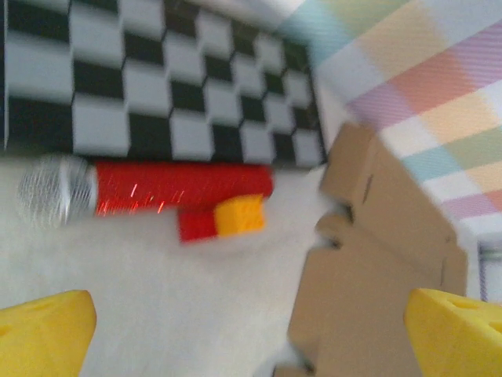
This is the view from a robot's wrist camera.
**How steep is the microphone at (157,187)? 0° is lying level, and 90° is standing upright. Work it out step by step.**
Ends: right (272,180); left (18,195)
Axis, left to right (right, down, forward): (0.76, -0.06, 0.65)
Up: (0.59, -0.21, -0.78)
Result: 3 degrees.

